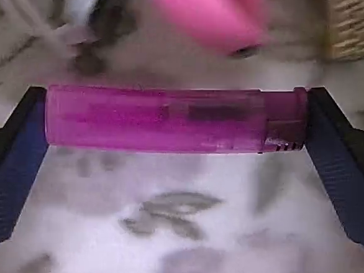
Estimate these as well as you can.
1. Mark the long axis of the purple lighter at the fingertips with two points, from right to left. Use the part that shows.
(307, 123) and (44, 112)
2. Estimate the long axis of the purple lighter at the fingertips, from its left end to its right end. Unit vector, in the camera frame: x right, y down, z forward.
(1.00, 0.04, 0.06)
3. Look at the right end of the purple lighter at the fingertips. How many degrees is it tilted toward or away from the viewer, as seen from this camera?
3 degrees away from the viewer
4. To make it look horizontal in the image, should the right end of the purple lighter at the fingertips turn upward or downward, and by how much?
turn it 2 degrees upward
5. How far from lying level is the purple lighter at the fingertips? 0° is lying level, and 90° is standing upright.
5 degrees
